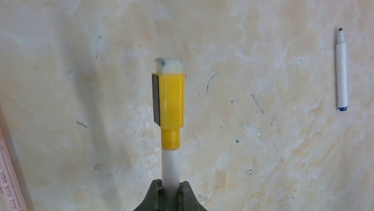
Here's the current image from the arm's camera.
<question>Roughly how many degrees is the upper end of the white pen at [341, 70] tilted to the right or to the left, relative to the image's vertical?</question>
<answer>to the left by 2°</answer>
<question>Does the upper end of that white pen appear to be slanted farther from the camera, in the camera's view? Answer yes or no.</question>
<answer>no</answer>
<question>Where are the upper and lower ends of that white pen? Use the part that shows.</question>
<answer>[340, 28] and [342, 110]</answer>
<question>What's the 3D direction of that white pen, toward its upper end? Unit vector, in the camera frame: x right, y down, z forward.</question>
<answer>[-0.23, -0.96, -0.15]</answer>
